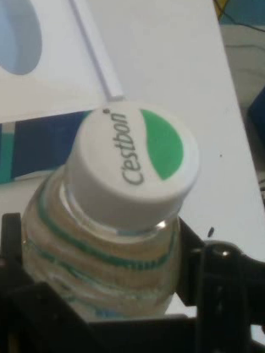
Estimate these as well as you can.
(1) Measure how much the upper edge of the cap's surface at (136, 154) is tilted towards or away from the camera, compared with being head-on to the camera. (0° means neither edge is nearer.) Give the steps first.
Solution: Normal (right, down, forward): x=0.25, y=-0.57, z=-0.78
Result: 39 deg away
